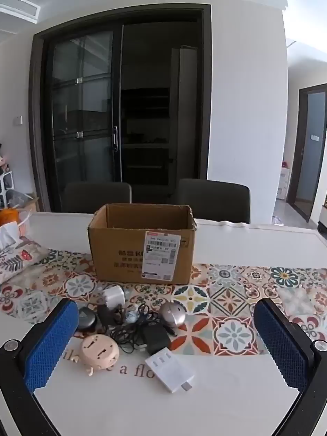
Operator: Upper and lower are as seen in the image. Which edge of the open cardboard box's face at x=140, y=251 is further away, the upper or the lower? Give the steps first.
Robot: Normal (right, down, forward): (-0.08, 0.40, -0.91)
Result: Lower
